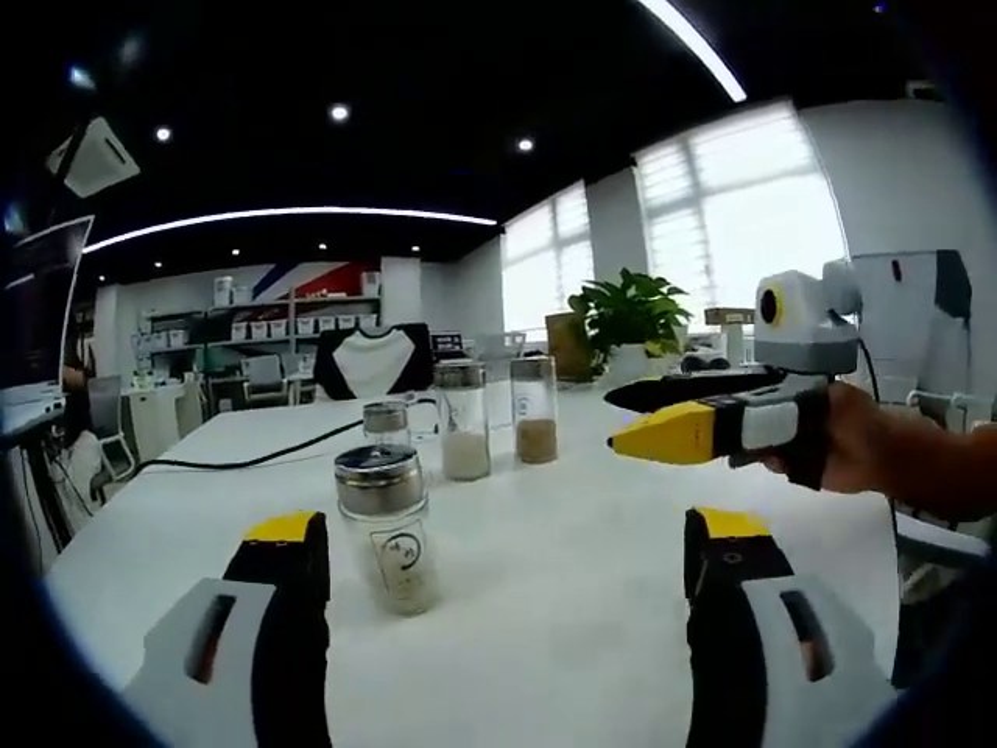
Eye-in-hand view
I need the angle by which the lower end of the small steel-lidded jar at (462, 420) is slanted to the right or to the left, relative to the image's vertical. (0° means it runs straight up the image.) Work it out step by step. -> Ends: lower (469, 479); upper (457, 361)
Result: 6 degrees to the right
